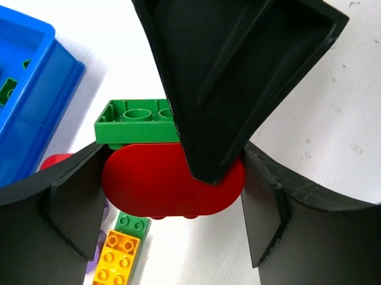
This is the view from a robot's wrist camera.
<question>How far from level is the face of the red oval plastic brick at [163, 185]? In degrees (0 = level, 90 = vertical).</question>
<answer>36°</answer>
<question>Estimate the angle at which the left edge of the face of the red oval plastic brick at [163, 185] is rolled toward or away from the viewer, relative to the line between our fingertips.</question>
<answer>3° toward the viewer</answer>
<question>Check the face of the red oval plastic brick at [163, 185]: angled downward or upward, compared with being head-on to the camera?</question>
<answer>downward</answer>
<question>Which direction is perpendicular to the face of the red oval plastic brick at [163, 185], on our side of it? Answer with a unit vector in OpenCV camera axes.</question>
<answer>[0.06, 0.46, -0.88]</answer>
